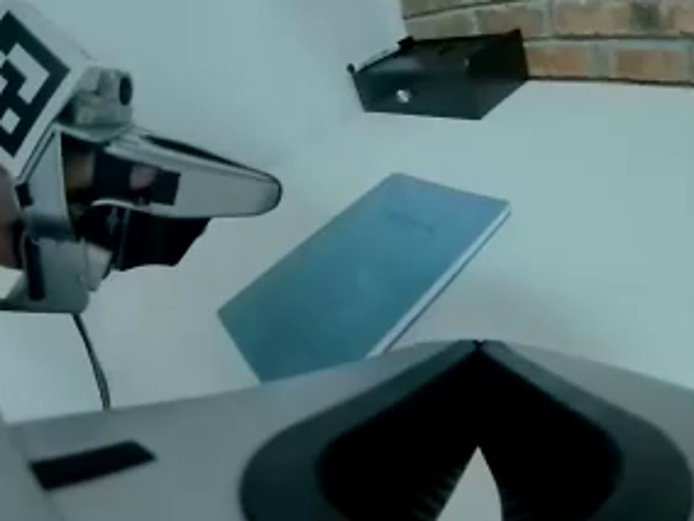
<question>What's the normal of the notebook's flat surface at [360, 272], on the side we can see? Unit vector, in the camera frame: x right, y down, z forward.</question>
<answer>[-0.41, -0.70, -0.58]</answer>
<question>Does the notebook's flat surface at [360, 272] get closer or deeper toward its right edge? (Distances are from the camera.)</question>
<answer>Closer.</answer>
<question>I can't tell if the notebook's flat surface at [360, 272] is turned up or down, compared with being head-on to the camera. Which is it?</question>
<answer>Up.</answer>
